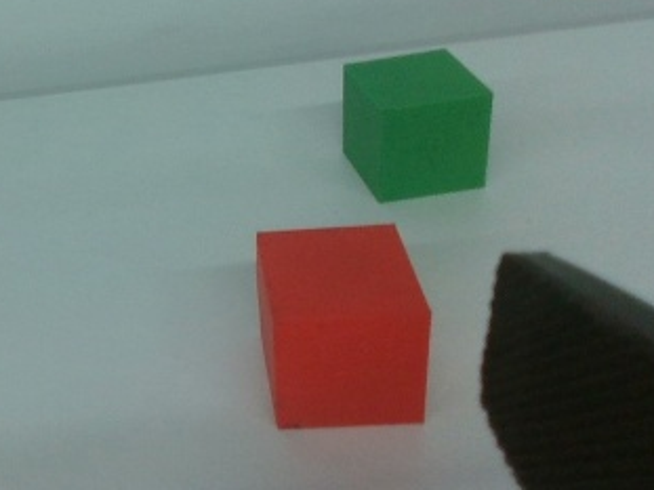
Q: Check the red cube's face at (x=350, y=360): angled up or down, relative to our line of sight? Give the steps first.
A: Normal (right, down, forward): x=0.16, y=0.60, z=-0.79
Result: Down
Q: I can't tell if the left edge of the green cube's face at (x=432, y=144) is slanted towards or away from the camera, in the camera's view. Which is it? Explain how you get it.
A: Normal (right, down, forward): x=0.23, y=0.61, z=-0.76
Result: Towards
